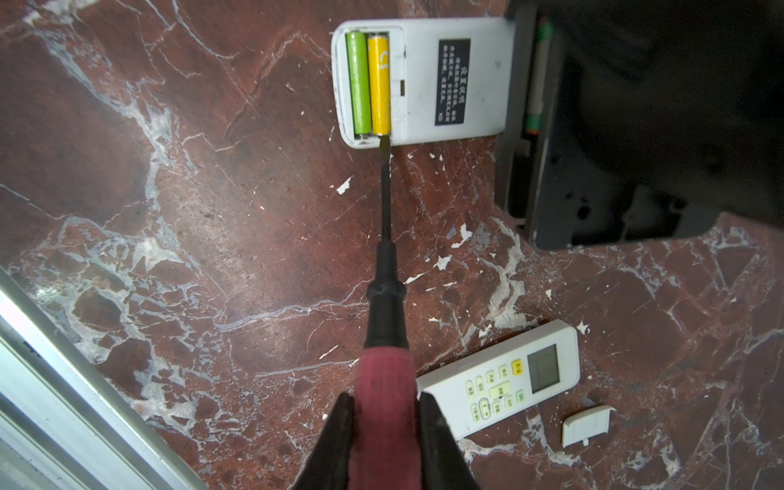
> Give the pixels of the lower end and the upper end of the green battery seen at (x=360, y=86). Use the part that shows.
(x=363, y=134) and (x=356, y=31)
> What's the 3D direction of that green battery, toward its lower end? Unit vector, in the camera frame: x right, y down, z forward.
x=0.03, y=0.93, z=0.37
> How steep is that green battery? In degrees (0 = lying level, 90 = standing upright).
7 degrees
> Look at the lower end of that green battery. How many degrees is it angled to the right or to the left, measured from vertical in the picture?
4 degrees right
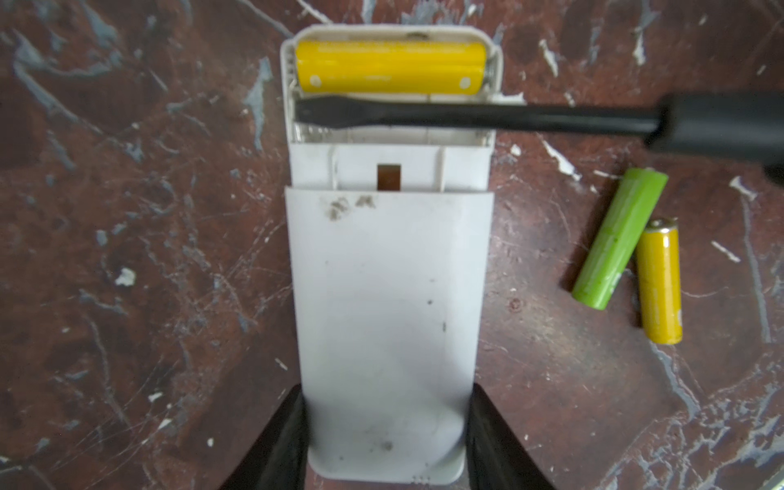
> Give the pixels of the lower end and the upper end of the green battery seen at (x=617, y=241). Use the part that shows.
(x=584, y=304) and (x=653, y=170)
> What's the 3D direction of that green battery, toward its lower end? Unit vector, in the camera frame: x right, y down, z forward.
x=-0.30, y=0.92, z=0.27
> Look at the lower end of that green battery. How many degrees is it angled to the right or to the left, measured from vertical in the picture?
27 degrees left
